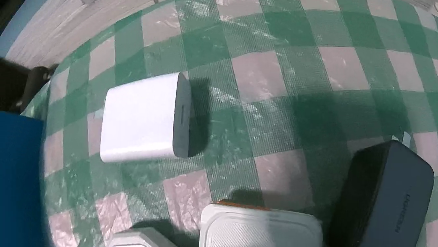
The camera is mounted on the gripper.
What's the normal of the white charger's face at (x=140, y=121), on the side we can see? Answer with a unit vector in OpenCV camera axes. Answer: x=-0.16, y=-0.27, z=-0.95
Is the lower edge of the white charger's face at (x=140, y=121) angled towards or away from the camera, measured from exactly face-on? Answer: Towards.
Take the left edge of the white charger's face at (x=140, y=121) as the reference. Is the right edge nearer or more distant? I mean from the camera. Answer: Nearer.
